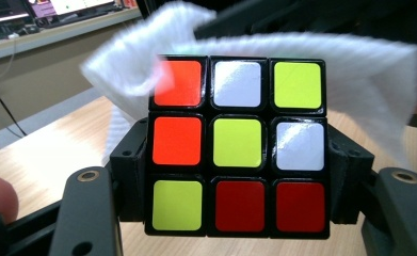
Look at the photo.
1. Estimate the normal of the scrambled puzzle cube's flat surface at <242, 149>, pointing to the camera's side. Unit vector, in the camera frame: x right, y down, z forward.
[-0.02, -0.08, -1.00]
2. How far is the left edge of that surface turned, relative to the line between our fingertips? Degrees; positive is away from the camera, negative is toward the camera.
2
